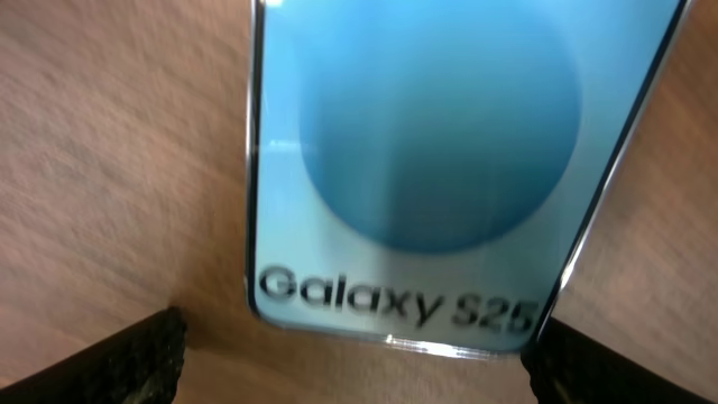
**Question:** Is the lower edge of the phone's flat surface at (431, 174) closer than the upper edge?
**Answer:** No.

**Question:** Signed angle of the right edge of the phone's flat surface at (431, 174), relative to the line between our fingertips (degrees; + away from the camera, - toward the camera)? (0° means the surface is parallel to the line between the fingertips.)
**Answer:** -1

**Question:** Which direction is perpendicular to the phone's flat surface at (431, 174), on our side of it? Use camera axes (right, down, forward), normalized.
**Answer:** [-0.02, 0.38, -0.92]

